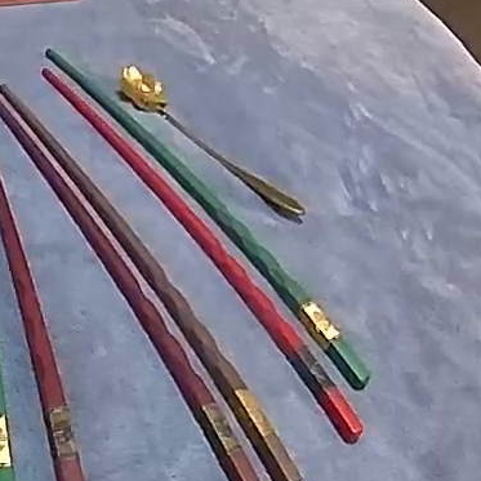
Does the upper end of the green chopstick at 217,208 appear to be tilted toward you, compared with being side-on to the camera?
No
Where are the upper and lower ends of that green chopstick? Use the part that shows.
48,49 and 366,385
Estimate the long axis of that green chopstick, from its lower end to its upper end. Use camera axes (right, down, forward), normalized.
x=-0.61, y=-0.64, z=0.46
